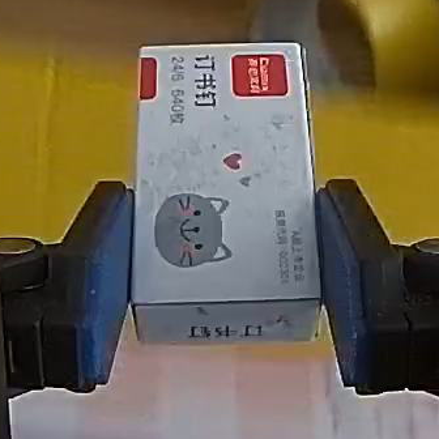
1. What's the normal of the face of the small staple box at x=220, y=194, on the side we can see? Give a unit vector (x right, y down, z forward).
(-0.03, -0.57, -0.82)
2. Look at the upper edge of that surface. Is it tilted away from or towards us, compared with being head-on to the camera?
away
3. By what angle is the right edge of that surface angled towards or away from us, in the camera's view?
2° towards
